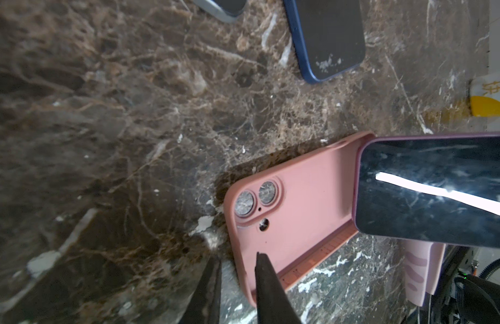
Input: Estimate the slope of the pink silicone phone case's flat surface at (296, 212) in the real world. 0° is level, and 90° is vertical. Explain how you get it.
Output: Normal (right, down, forward): (0.52, 0.08, -0.85)
Up: (0.52, 0.06, -0.85)
Result: 2°
